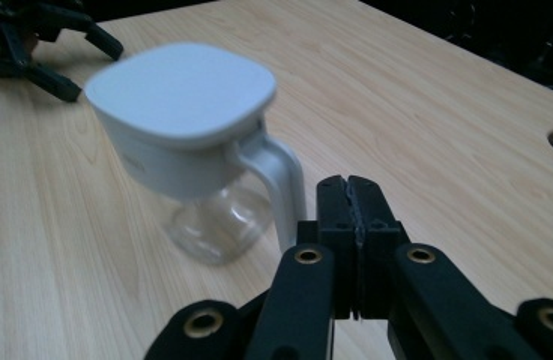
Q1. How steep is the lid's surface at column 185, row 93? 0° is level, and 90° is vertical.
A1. 2 deg.

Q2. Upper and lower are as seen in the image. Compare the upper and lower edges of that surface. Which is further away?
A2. Upper.

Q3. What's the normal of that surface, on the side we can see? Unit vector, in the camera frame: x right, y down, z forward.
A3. x=-0.03, y=-0.68, z=-0.73

